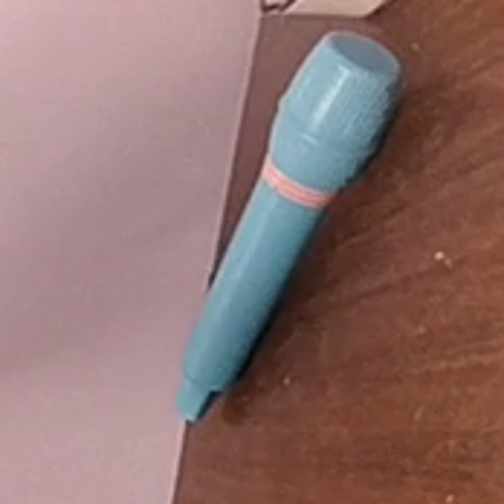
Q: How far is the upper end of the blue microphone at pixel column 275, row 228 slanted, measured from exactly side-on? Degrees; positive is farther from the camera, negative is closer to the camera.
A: -40
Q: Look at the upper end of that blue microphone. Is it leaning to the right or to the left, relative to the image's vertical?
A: Right
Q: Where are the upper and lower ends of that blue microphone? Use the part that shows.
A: column 371, row 40 and column 182, row 417
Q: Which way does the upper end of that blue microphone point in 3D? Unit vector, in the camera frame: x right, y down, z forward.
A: (0.34, -0.69, -0.64)
